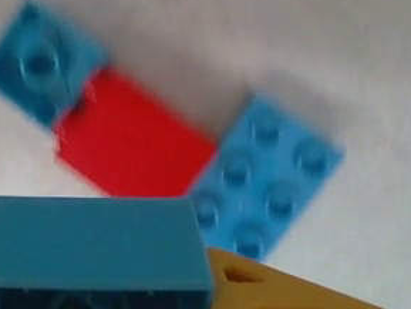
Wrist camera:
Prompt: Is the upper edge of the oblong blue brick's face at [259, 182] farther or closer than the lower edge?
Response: Closer.

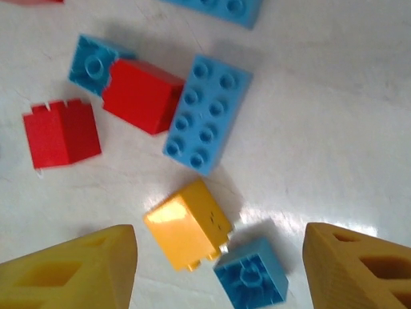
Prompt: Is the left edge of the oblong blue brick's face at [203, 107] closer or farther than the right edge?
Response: Farther.

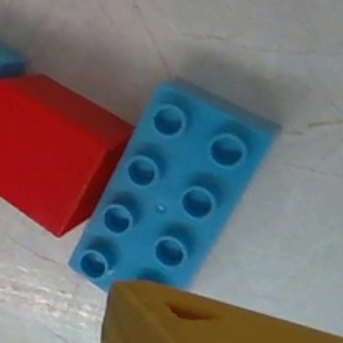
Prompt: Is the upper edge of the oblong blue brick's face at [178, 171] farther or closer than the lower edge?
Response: Closer.

